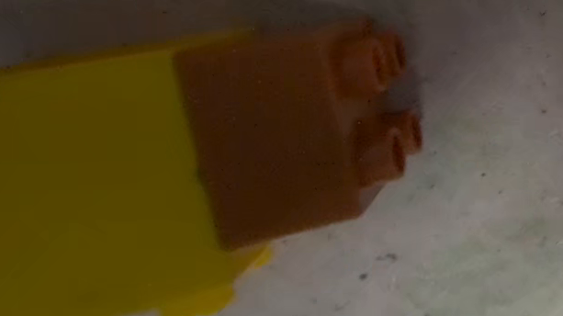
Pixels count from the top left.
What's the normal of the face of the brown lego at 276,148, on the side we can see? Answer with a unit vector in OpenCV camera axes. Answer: x=-0.34, y=0.33, z=-0.88
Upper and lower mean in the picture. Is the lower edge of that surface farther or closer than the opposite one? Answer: Farther
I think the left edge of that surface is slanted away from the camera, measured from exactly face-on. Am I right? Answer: Yes
